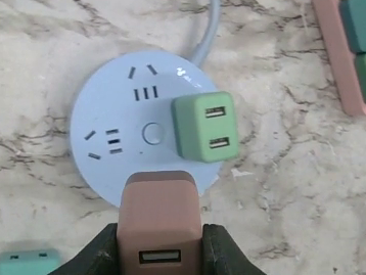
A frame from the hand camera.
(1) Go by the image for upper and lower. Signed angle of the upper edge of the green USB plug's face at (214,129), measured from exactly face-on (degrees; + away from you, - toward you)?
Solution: -2
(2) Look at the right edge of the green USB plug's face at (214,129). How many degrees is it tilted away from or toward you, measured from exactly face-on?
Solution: away by 22 degrees
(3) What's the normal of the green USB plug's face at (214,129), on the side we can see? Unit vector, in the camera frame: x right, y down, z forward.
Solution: x=0.32, y=0.05, z=-0.95
